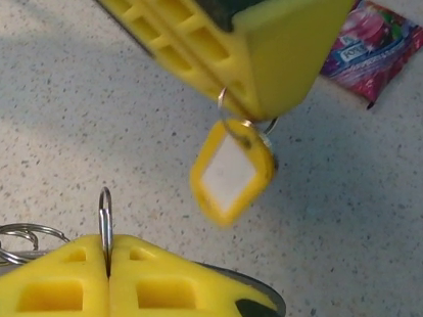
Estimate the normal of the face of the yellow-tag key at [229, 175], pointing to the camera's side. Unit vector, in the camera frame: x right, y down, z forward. [-0.77, 0.25, -0.59]
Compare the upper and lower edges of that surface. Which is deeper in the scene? Lower
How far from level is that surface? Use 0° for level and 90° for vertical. 81°
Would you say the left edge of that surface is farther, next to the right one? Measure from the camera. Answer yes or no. Yes
